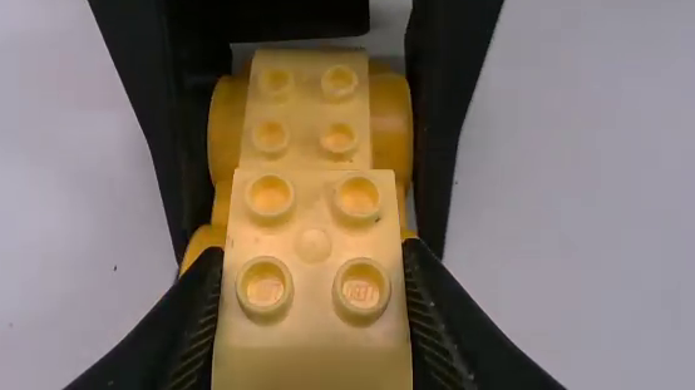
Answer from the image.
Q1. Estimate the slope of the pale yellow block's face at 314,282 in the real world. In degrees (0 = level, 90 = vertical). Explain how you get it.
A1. Normal (right, down, forward): (0.01, -0.42, -0.91)
Up: (0.04, -0.39, -0.92)
Result: 2 deg.

